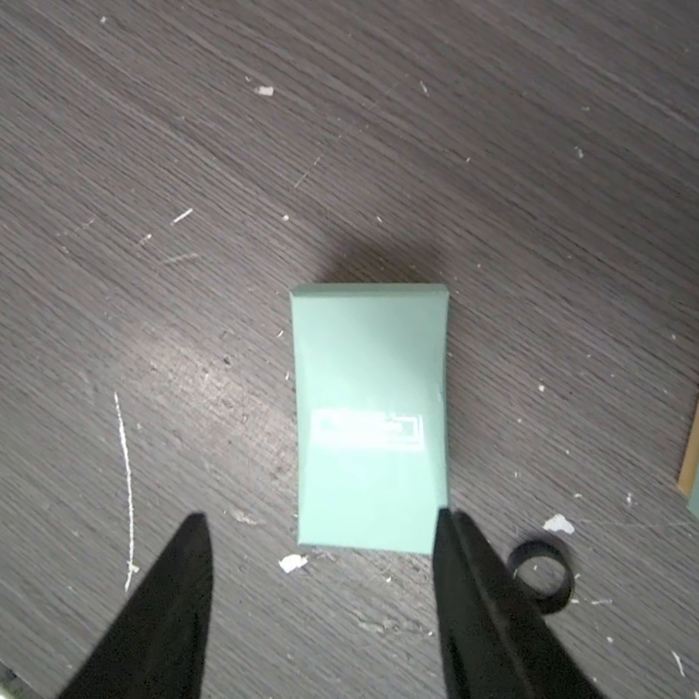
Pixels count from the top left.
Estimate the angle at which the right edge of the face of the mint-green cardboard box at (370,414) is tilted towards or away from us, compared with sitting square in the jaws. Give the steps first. Normal (right, down, forward): [-0.14, 0.22, -0.97]
Line between the fingertips: [1.00, 0.01, 0.02]
Result: 9° towards
